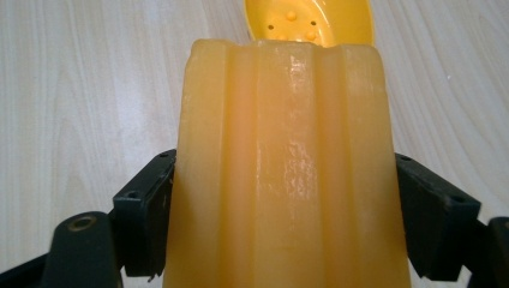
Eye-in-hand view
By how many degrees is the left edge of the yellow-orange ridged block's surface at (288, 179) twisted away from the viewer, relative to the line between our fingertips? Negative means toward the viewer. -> 0
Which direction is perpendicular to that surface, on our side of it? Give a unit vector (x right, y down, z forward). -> x=0.01, y=-0.22, z=-0.98
